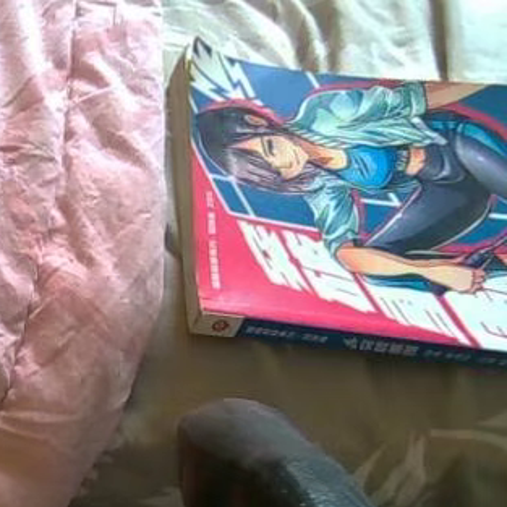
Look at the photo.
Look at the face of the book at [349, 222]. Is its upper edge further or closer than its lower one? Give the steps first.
Normal (right, down, forward): x=0.41, y=-0.58, z=-0.70
Result: Further
